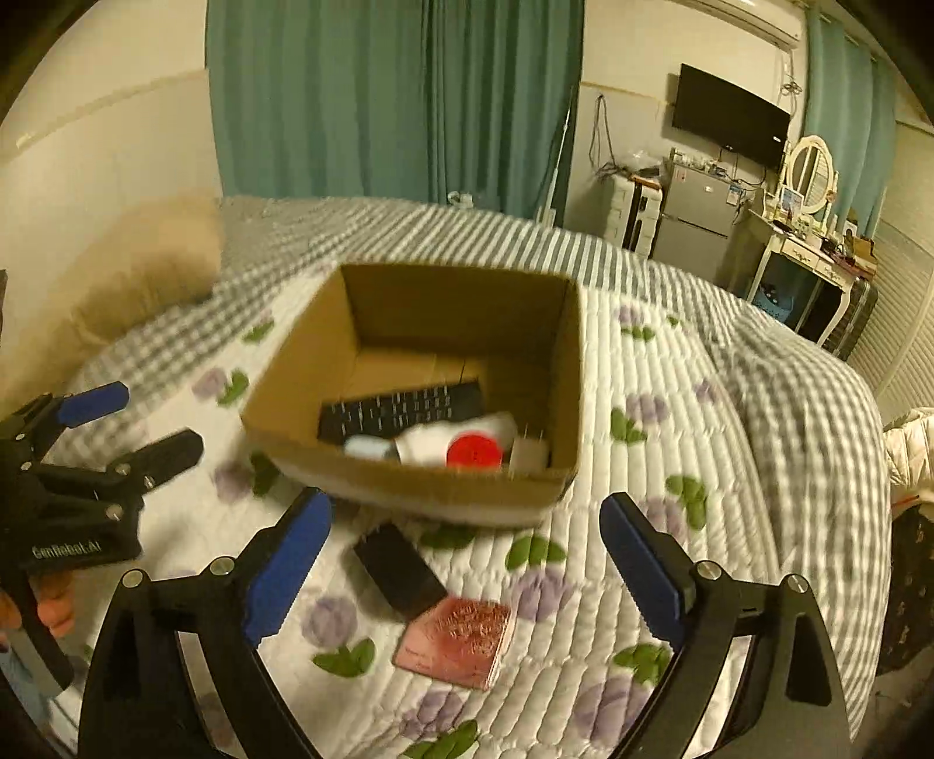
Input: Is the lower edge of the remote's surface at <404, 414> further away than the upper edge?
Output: No
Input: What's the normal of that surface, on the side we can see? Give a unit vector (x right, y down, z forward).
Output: x=-0.02, y=-0.61, z=-0.79
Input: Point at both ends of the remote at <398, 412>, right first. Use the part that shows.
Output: <482, 396> and <315, 429>
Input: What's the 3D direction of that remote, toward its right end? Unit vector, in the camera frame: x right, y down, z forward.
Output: x=0.98, y=-0.19, z=0.10
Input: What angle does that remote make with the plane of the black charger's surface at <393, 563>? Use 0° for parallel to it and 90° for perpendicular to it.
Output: 5 deg
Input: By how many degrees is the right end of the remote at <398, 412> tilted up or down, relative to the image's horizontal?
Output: 11 deg up
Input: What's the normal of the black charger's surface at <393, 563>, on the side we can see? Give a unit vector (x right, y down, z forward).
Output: x=-0.17, y=-0.74, z=-0.65
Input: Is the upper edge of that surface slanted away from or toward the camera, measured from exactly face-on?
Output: Away
